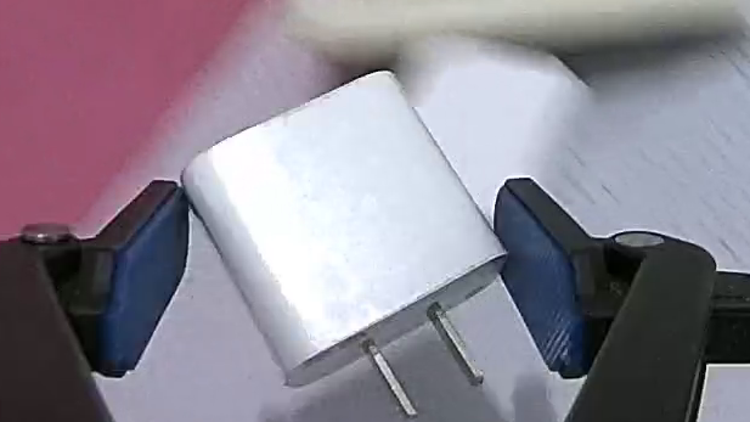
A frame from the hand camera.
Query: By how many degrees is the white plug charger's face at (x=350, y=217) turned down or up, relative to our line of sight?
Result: up by 23°
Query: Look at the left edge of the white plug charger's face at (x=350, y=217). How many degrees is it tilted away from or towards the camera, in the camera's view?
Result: towards by 2°
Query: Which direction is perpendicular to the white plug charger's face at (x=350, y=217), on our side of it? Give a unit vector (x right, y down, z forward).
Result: (0.05, -0.40, -0.92)
